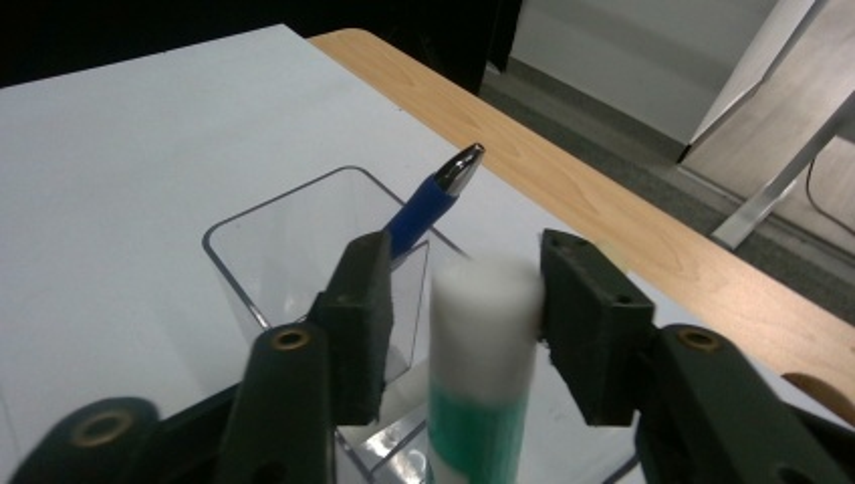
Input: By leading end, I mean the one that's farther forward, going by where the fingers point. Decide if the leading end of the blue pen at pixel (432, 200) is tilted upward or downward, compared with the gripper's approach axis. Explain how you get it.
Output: Ends: lower (384, 252); upper (481, 146)
Axis, upper to lower (right, down, forward): (-0.57, 0.58, 0.58)
Fingers: (-0.01, -0.31, 0.95)
Result: down
